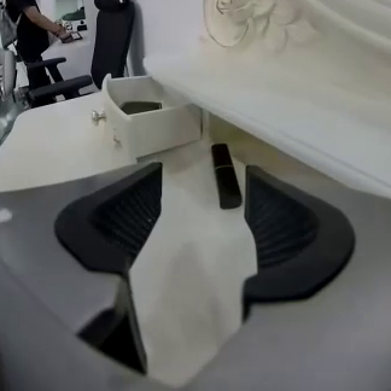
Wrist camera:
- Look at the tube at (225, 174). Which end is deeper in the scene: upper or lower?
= upper
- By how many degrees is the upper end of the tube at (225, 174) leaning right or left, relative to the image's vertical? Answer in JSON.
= {"direction": "left", "degrees": 13}
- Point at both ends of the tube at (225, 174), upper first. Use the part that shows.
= (218, 143) and (232, 208)
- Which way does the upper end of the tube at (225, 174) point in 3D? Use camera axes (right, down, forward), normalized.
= x=-0.06, y=-0.85, z=0.52
